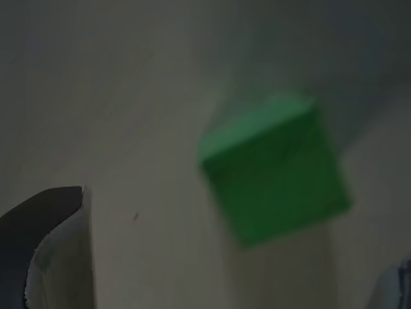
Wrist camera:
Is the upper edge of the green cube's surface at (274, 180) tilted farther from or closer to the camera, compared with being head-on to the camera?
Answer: Closer.
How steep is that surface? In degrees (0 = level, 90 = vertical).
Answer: 3 degrees.
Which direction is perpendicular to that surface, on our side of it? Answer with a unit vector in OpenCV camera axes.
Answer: [0.05, 0.24, -0.97]
